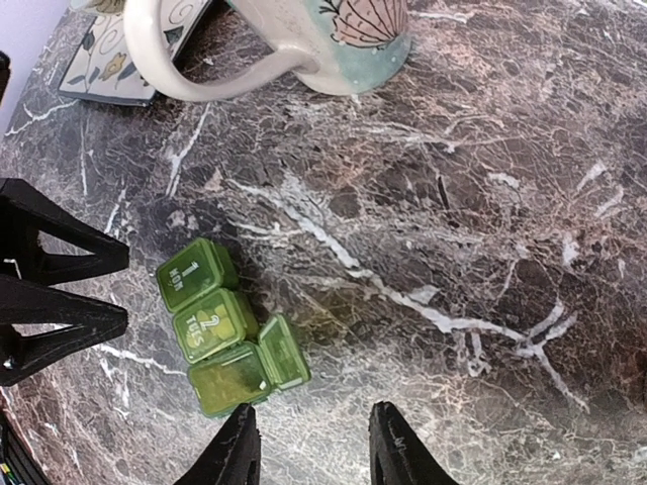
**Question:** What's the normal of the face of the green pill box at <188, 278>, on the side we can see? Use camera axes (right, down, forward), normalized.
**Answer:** x=-0.31, y=-0.15, z=-0.94

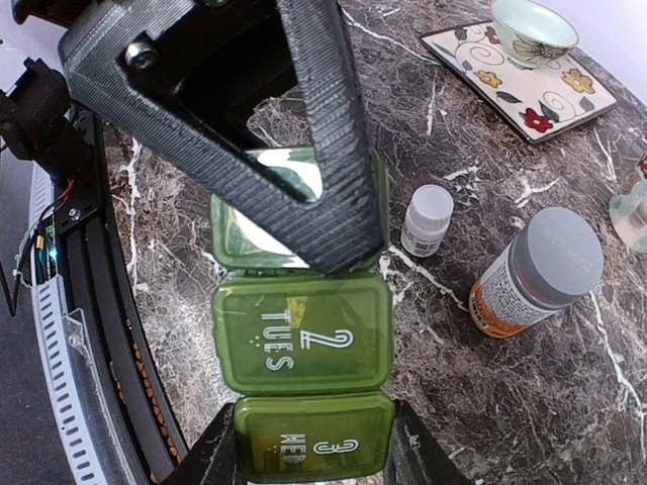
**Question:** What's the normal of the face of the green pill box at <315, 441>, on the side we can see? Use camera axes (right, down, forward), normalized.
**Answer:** x=0.08, y=0.08, z=-0.99

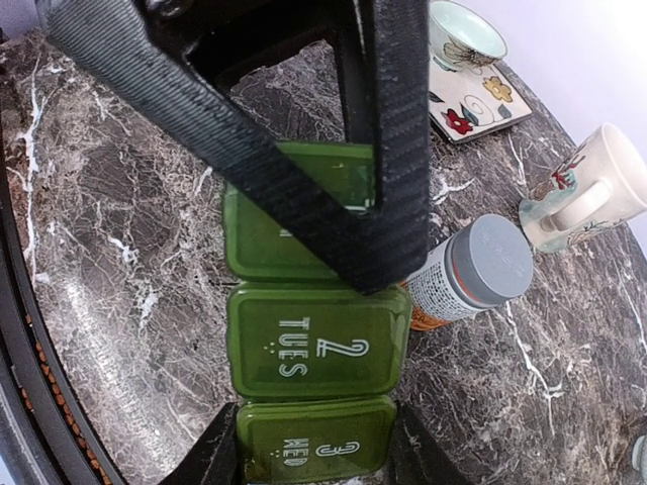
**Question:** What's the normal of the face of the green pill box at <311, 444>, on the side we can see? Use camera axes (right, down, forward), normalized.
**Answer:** x=0.20, y=0.17, z=-0.97

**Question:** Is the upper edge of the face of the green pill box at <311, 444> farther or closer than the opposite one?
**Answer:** Closer.

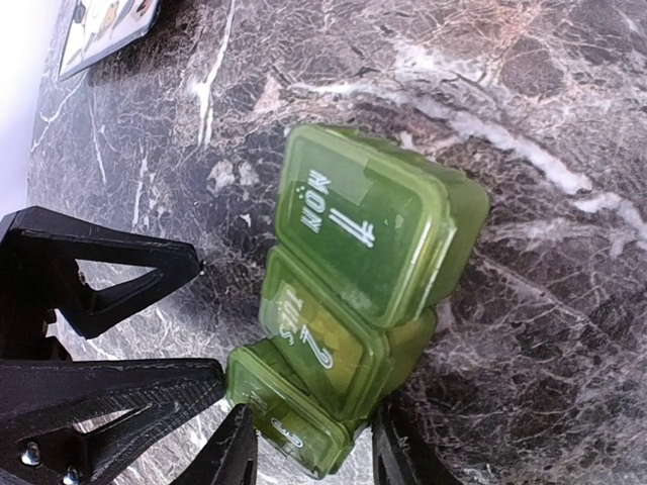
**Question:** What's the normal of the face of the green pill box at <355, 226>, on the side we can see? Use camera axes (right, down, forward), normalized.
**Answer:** x=-0.68, y=0.18, z=-0.72

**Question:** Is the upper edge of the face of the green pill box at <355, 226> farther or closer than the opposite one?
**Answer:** Closer.

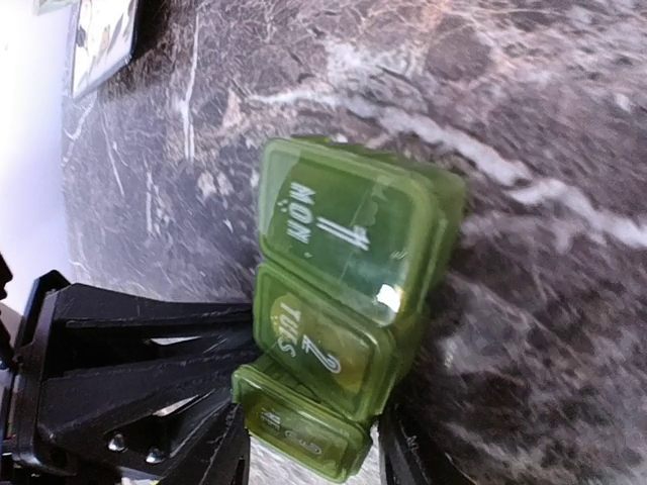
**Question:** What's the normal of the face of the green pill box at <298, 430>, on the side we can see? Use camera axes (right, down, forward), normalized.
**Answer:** x=-0.50, y=0.18, z=-0.84

